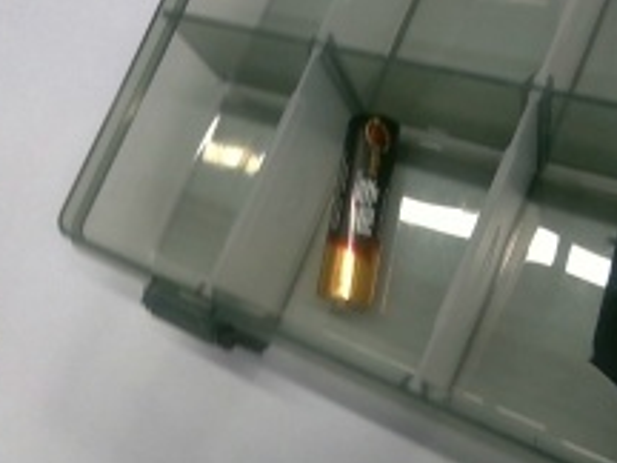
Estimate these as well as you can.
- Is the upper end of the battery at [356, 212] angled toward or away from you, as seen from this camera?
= Away from me.
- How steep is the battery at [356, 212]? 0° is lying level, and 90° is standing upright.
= 1 deg.
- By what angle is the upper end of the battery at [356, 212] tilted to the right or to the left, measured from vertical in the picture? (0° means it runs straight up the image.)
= To the right by 8 deg.
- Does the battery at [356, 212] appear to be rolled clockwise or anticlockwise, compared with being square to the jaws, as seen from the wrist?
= Clockwise.
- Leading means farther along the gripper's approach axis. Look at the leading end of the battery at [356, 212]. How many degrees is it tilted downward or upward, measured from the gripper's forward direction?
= Upward by 60 deg.
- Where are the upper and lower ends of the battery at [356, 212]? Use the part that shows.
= [371, 114] and [342, 307]
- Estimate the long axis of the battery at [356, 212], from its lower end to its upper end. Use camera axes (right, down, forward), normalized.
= x=0.15, y=-0.96, z=0.25
